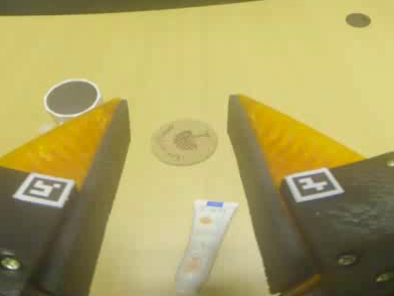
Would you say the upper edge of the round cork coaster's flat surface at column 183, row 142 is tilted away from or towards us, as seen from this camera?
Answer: Away
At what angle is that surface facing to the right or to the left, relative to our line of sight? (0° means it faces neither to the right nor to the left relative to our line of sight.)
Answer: 8 deg left
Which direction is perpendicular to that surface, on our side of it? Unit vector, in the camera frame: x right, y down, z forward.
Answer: (-0.09, -0.52, -0.85)
